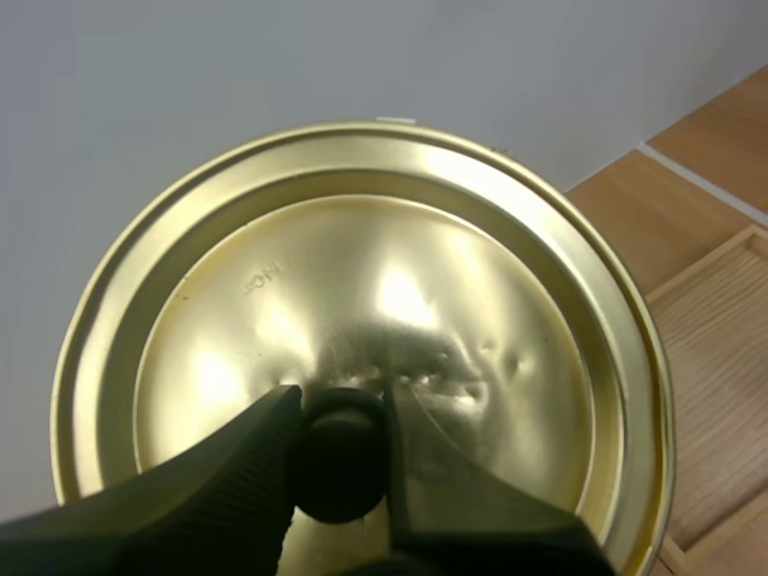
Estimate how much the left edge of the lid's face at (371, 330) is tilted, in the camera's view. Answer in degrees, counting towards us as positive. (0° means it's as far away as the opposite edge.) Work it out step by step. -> Normal (right, down, forward): (-0.09, -0.02, -1.00)
Result: -7
